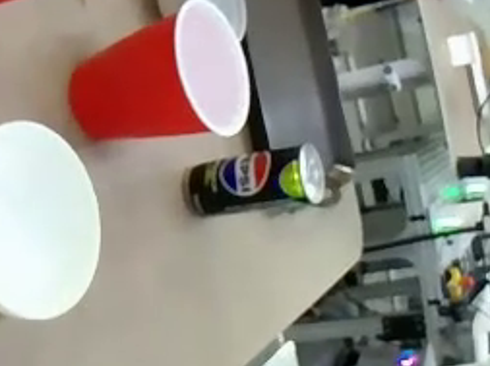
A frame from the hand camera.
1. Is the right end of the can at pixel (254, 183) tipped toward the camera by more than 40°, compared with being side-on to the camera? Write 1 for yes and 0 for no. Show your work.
Ends: right (324, 172); left (184, 193)
Axis, left to right (right, down, forward): [0.90, -0.14, -0.41]
Result: 0
